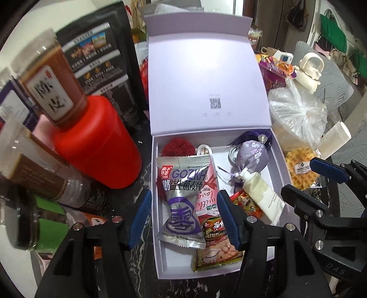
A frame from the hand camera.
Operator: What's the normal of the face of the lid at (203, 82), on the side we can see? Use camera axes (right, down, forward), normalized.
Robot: [0.00, 0.02, -1.00]
